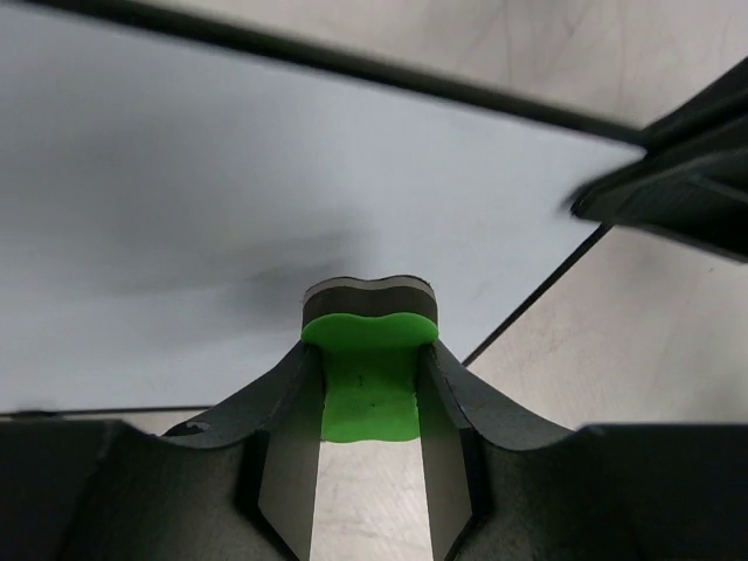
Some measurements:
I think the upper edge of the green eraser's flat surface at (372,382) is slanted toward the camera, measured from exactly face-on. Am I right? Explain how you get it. Normal (right, down, forward): [0.03, 0.58, -0.81]
Result: Yes.
